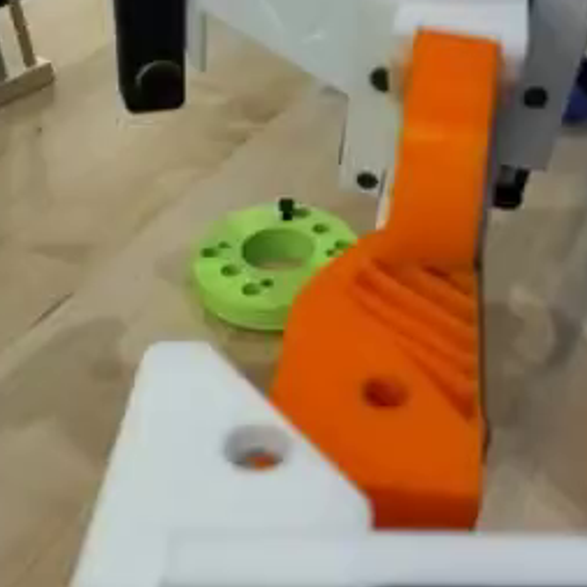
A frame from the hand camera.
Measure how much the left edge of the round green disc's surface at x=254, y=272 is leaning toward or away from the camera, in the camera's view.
6 deg away from the camera.
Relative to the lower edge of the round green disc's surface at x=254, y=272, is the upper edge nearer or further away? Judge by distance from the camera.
Further away.
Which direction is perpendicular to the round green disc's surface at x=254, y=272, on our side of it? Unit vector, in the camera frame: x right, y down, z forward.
[-0.04, -0.76, -0.65]
